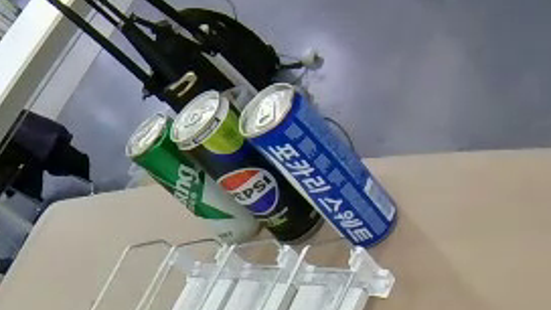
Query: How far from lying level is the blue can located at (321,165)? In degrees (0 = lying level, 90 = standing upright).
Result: 86 degrees
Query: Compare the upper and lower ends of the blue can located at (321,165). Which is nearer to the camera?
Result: upper
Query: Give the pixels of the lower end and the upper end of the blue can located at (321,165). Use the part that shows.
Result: (386,236) and (253,98)
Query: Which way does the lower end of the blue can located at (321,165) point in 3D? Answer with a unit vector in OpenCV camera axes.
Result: (0.65, 0.63, 0.42)
